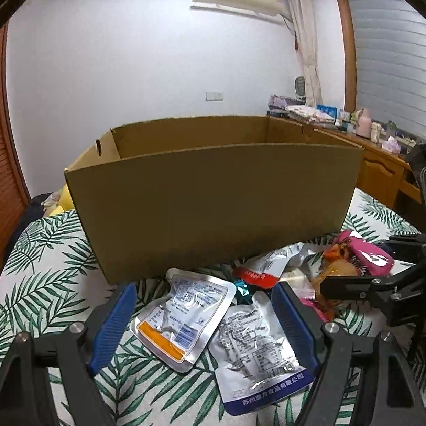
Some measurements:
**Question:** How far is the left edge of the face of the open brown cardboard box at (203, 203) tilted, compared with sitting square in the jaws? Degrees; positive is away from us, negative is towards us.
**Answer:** -16

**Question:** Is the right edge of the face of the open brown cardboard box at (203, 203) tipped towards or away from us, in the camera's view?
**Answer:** Away.

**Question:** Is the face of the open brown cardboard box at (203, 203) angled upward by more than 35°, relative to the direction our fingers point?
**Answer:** No.

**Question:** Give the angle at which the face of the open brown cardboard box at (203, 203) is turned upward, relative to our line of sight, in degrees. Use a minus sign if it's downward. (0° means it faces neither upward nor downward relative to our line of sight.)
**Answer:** -31

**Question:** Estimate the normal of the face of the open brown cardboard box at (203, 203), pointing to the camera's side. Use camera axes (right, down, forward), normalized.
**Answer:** (0.31, 0.54, -0.79)

